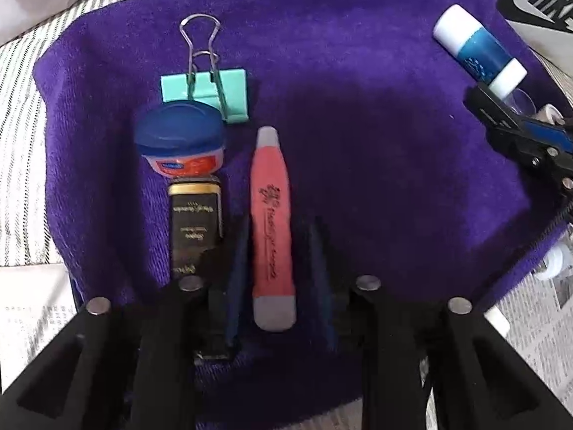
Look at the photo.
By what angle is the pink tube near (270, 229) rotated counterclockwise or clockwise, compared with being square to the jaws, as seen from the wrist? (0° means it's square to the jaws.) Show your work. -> Ends: upper (266, 126); lower (276, 331)
Axis, lower to upper (right, down, forward): [-0.06, -0.96, 0.27]
Fingers: [-0.04, -0.47, 0.88]
Result: CCW by 4°
